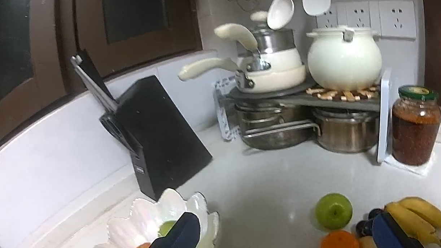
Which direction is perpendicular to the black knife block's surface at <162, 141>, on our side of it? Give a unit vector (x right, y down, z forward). [0.69, 0.10, -0.72]
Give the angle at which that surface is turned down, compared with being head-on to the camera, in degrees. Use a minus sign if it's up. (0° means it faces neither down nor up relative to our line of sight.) 9
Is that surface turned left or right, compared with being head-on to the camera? right
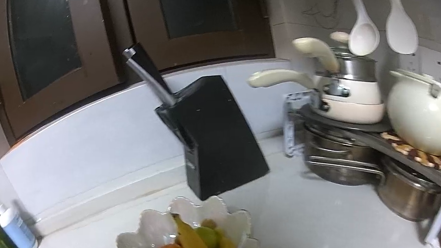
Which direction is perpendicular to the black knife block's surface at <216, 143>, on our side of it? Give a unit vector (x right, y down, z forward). [0.44, 0.20, -0.88]
